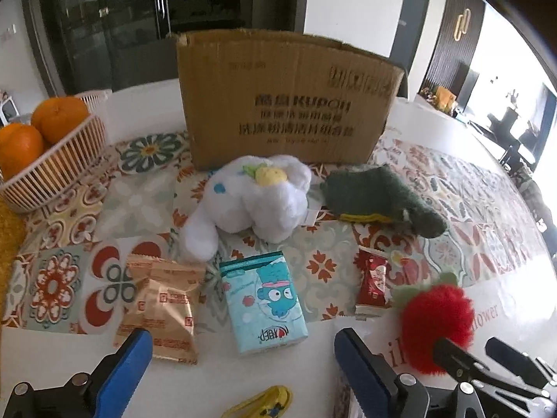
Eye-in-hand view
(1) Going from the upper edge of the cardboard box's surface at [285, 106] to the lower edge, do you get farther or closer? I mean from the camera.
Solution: farther
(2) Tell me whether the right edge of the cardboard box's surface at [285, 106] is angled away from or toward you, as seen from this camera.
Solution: away
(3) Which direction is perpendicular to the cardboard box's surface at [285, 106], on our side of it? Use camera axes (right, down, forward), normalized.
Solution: (0.23, 0.76, -0.60)
